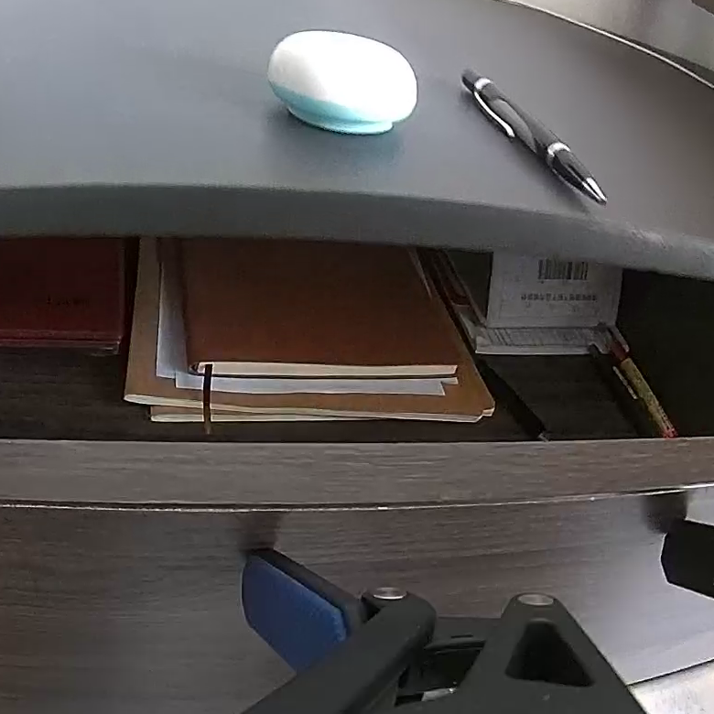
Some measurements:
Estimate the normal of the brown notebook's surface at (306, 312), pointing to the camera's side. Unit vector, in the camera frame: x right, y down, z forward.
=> (0.24, -0.74, -0.63)
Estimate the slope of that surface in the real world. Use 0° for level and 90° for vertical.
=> 1 degree
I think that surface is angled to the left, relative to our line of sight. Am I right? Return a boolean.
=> false
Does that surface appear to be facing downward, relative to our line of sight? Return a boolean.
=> false
